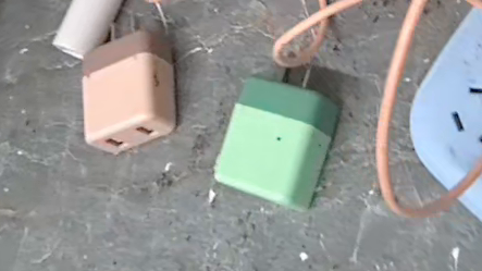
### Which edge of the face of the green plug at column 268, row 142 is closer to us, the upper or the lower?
the lower edge

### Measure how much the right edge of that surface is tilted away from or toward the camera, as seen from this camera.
toward the camera by 29°

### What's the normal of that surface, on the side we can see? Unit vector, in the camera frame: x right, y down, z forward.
[-0.50, -0.29, -0.82]

